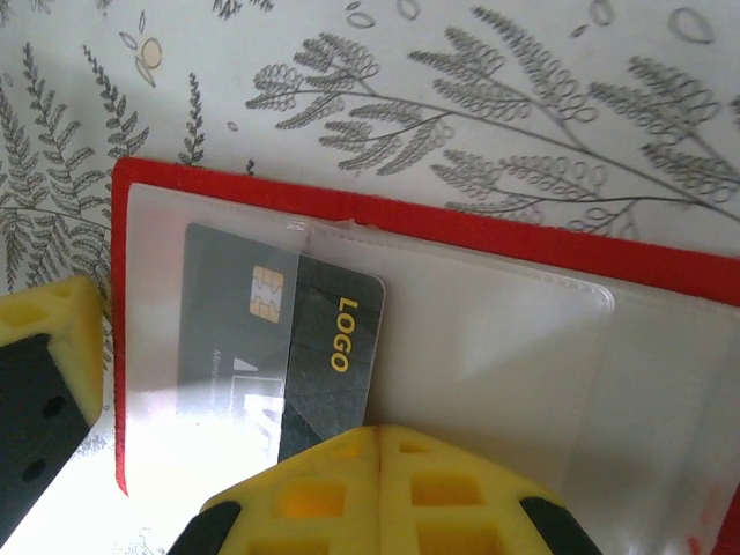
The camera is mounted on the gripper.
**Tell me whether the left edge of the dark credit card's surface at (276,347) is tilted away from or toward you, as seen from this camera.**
away

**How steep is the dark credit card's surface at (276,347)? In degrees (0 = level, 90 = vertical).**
4 degrees

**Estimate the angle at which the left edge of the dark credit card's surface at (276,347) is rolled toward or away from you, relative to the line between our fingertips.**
30 degrees away

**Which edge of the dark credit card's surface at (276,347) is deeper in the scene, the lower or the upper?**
lower

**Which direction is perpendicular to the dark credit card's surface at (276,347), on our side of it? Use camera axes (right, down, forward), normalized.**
x=-0.50, y=0.14, z=-0.85

